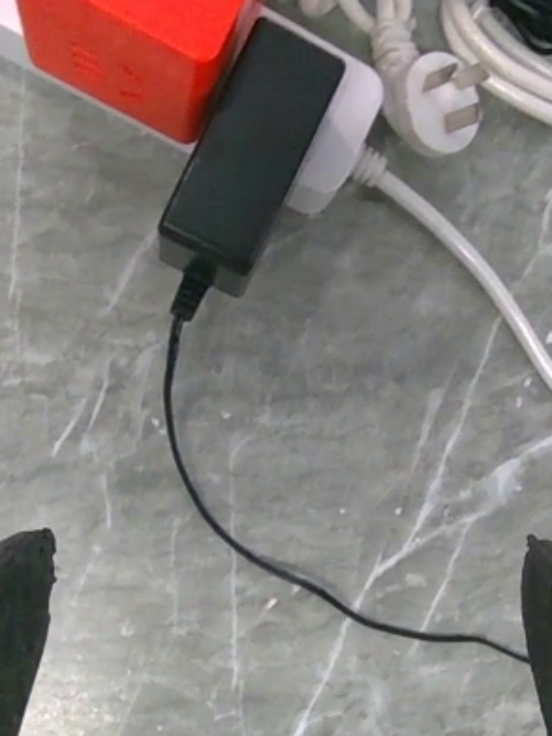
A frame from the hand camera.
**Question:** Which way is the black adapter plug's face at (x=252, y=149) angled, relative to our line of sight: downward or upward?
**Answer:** Up.

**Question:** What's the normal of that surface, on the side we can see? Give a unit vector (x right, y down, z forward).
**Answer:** (0.11, -0.09, -0.99)

